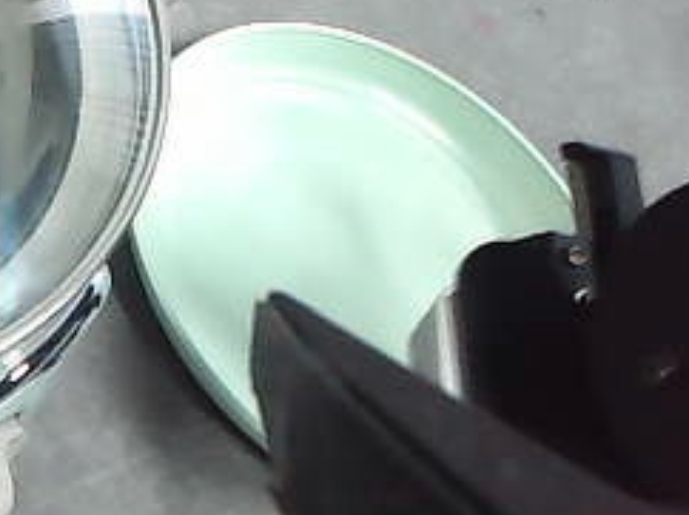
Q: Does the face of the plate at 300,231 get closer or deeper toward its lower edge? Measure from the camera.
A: Closer.
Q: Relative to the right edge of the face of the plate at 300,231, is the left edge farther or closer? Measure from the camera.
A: Closer.
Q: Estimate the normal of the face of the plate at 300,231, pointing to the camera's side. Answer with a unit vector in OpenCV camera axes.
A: (0.53, -0.48, -0.70)
